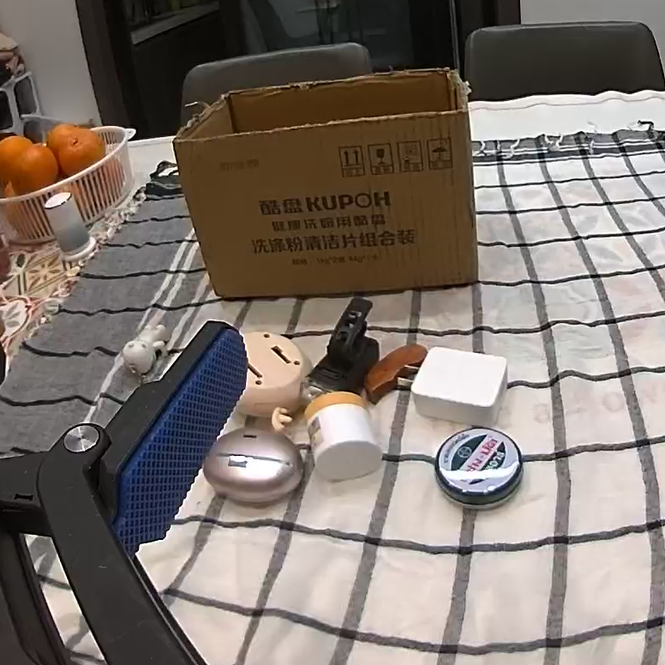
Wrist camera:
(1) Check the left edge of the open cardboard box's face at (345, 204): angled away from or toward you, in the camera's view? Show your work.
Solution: Normal (right, down, forward): [-0.14, 0.68, -0.72]
Result: away
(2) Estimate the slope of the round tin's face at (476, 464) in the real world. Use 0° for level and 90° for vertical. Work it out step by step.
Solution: Normal (right, down, forward): [-0.21, -0.73, -0.65]
Up: [-0.20, -0.74, -0.65]
Result: 1°
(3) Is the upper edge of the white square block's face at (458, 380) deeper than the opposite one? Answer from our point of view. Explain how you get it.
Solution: Normal (right, down, forward): [-0.19, -0.73, -0.66]
Result: yep
